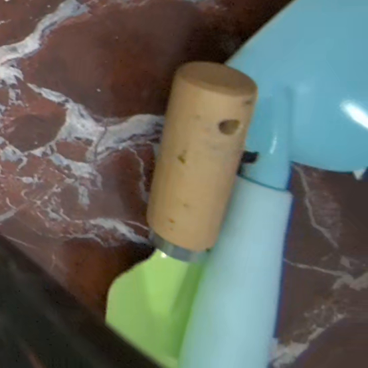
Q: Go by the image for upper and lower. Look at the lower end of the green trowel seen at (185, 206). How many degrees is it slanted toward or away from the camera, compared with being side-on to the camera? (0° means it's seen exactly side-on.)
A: Away from the camera by 42 degrees
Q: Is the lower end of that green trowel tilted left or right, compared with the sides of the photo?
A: Left
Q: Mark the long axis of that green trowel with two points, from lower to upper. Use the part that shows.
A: (144, 355) and (224, 65)
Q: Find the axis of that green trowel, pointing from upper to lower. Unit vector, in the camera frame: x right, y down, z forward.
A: [-0.24, 0.75, 0.62]
